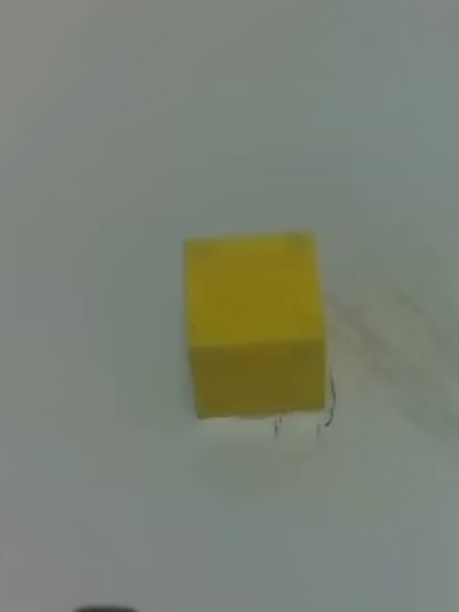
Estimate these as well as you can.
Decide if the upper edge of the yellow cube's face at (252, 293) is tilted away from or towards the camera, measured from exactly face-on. Away
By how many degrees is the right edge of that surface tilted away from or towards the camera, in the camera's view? 6° towards
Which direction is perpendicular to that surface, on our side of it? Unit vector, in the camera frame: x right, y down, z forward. x=-0.10, y=-0.54, z=-0.83
